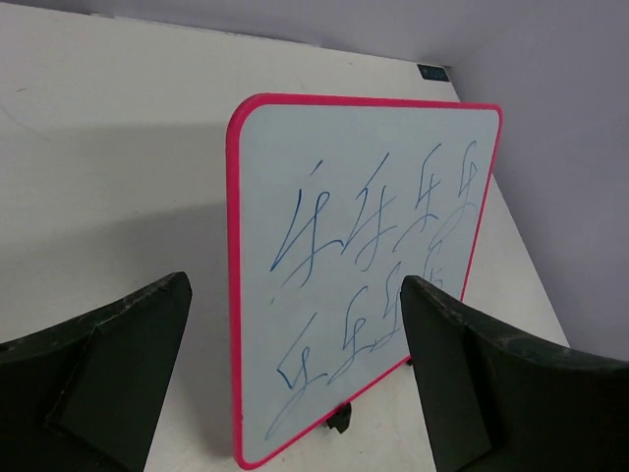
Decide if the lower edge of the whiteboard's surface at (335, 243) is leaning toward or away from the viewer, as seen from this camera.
away from the viewer

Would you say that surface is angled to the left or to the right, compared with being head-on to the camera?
to the right

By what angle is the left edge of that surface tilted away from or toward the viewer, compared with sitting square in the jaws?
43 degrees toward the viewer

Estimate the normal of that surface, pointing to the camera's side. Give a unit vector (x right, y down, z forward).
x=0.69, y=0.29, z=-0.66

